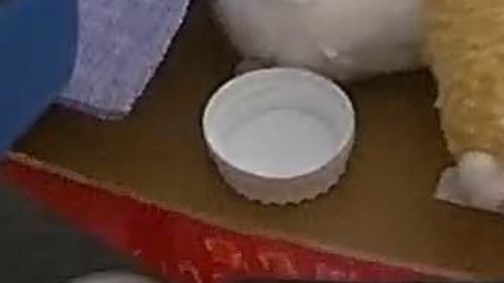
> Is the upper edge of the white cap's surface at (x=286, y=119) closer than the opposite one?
nope
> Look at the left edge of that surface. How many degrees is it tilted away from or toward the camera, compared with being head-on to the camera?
6 degrees away
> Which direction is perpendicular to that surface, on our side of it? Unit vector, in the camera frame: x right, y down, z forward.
(-0.11, -0.53, -0.84)
